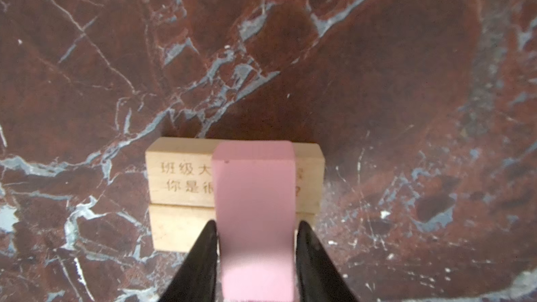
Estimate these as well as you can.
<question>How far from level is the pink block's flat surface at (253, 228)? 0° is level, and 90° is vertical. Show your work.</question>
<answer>Normal (right, down, forward): x=0.01, y=0.44, z=-0.90
Up: x=-0.02, y=0.46, z=-0.89
Result: 2°.</answer>
